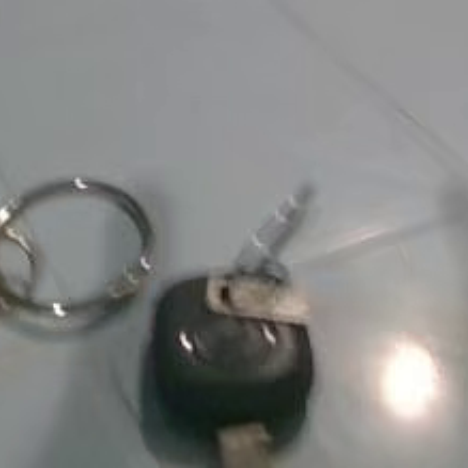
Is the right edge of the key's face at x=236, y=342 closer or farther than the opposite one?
farther

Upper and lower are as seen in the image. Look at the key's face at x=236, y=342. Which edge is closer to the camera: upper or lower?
the lower edge

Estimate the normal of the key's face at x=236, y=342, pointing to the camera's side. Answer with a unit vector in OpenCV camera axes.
x=0.16, y=-0.62, z=-0.77

